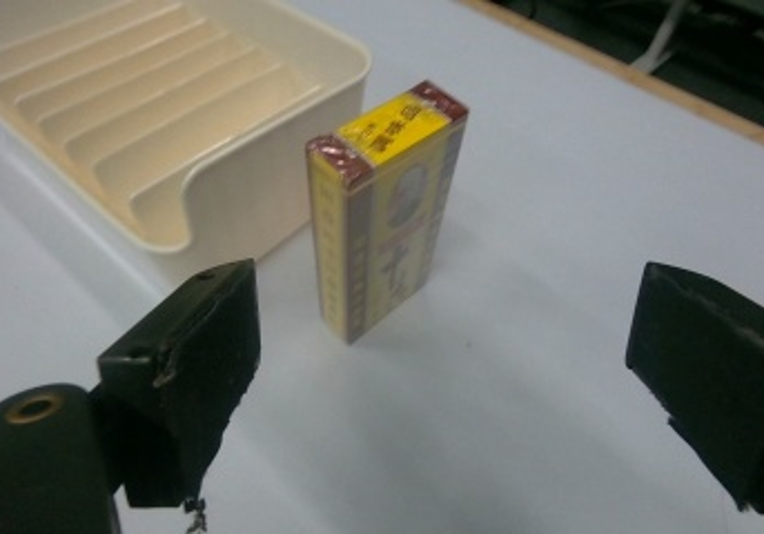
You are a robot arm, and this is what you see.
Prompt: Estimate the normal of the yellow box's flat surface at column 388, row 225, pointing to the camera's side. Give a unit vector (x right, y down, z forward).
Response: (0.66, 0.64, -0.39)

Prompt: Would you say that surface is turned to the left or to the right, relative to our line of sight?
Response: right

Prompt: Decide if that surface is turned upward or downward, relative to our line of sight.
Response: down

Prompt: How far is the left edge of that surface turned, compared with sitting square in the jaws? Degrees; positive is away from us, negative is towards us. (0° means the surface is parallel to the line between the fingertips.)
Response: -42

